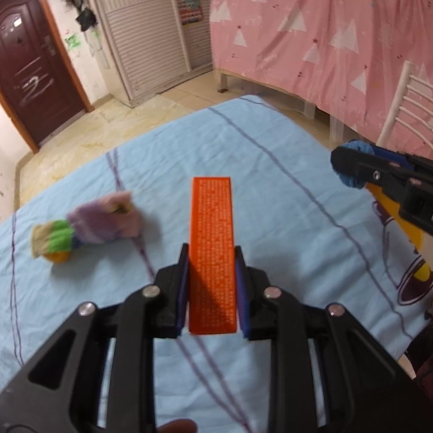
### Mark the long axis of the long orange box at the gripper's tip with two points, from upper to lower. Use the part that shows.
(x=210, y=176) and (x=214, y=335)

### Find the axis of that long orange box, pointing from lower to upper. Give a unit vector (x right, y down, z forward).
(-0.04, -0.90, 0.43)

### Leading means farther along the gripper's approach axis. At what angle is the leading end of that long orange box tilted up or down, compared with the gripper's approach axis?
45° up.

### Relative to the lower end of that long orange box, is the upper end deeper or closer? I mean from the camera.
Deeper.

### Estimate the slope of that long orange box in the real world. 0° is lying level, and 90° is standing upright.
6°.

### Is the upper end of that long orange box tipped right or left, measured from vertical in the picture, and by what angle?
2° left.

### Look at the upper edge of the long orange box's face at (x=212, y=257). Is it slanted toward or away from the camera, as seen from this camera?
Away from the camera.

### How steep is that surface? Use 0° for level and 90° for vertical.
10°.

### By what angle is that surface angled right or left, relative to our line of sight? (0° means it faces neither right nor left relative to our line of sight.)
2° right.

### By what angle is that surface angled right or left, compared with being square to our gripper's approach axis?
1° right.

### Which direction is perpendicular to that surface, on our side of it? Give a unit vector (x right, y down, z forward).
(0.04, -0.43, -0.90)

